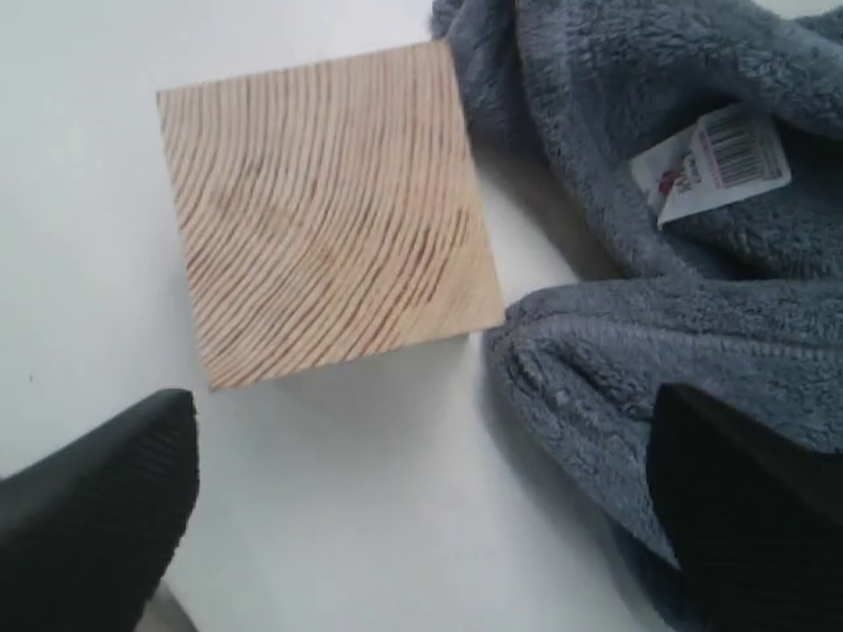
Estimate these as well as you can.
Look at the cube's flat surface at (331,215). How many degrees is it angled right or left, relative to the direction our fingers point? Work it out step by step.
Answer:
Normal (right, down, forward): [0.04, -0.07, -1.00]
Fingers: [0.00, -0.39, 0.92]
Result: 2 degrees right.
